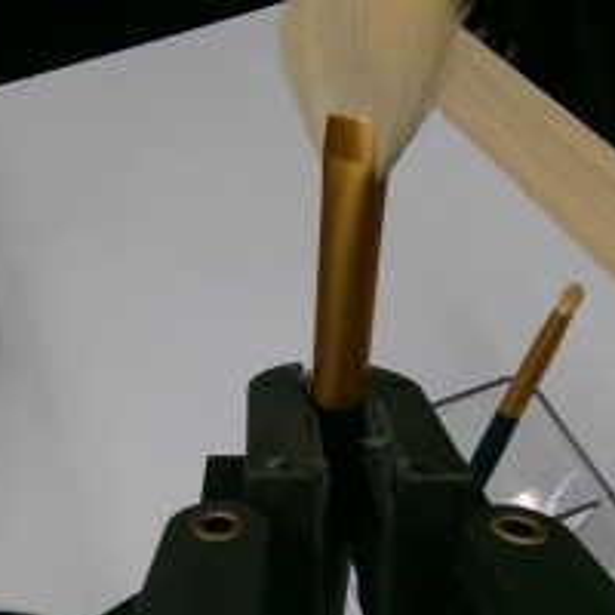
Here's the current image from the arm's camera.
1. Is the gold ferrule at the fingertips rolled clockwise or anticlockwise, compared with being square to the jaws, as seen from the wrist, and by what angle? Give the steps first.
Ends: lower (339, 408); upper (358, 118)
Axis, upper to lower (right, down, forward): (-0.04, 0.94, 0.34)
Fingers: (-0.07, -0.22, 0.97)
Result: 0 degrees
